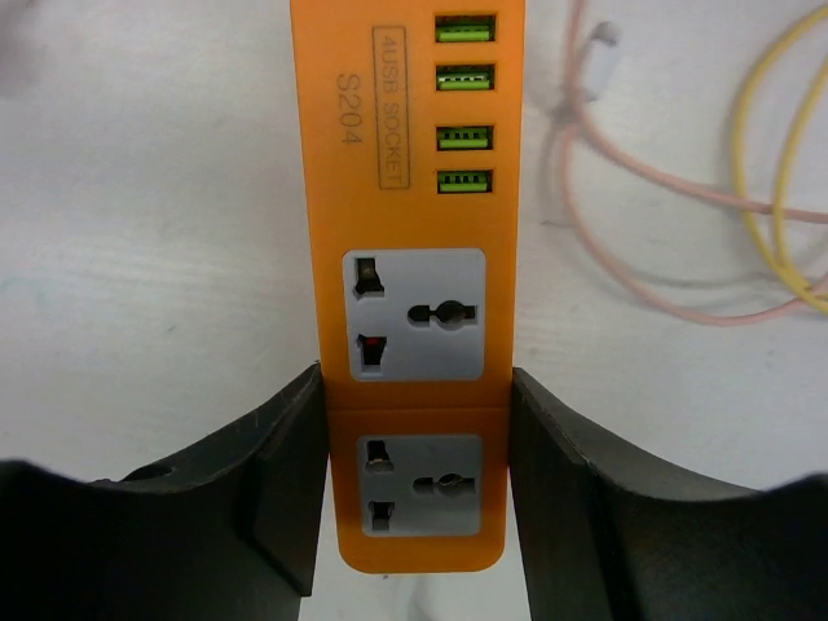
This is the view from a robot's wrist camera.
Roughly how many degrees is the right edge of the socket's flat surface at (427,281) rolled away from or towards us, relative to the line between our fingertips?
0 degrees
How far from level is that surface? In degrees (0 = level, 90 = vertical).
4 degrees
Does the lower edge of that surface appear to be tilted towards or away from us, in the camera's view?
away
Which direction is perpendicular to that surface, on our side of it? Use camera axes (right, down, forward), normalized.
[-0.02, 0.30, -0.95]
